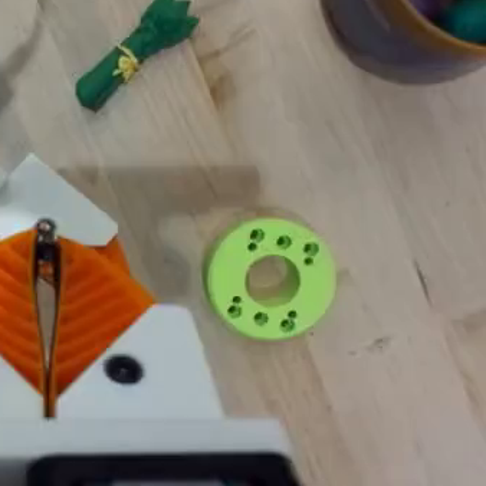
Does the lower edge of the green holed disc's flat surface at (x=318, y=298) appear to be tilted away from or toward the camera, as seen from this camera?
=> Away from the camera.
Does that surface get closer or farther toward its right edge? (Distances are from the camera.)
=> Farther.
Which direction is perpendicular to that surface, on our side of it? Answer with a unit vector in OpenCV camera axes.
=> (0.25, 0.15, -0.96)
